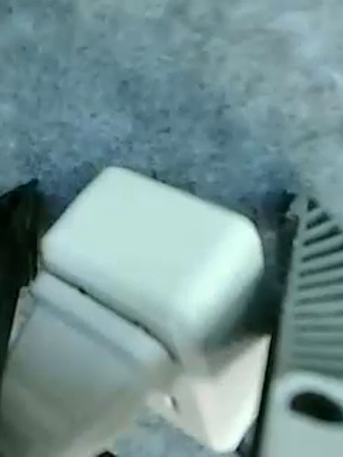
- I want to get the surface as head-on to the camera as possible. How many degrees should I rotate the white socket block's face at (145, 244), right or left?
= Turn it right by 8 deg
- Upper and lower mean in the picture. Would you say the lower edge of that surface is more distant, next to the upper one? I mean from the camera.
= No
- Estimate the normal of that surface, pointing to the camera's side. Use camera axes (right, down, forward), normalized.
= (-0.09, -0.46, -0.88)
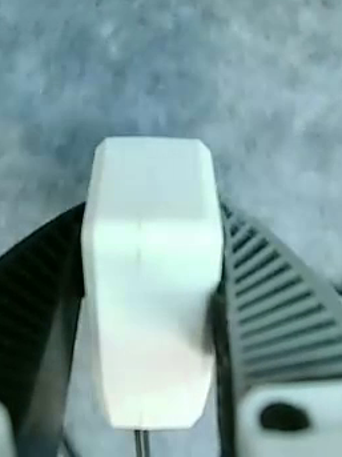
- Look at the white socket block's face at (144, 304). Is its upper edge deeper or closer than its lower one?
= Closer
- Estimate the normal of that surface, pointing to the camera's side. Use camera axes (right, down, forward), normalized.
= (-0.01, 0.62, -0.78)
